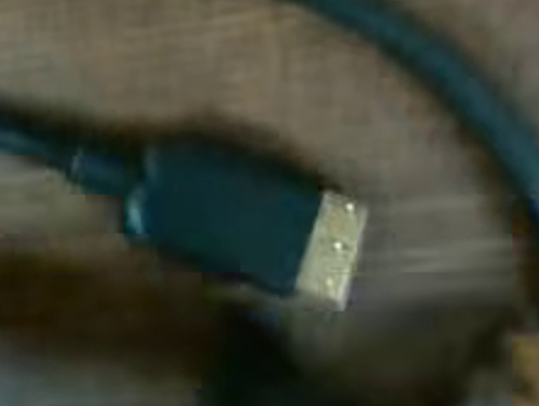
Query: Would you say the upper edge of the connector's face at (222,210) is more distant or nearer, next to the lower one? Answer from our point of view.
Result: Nearer.
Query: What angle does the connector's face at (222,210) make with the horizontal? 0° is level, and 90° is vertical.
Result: 4°.
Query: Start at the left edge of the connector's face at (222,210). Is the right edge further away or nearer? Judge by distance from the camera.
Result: Further away.
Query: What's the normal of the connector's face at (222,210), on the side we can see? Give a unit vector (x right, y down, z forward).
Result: (0.20, 0.15, -0.97)
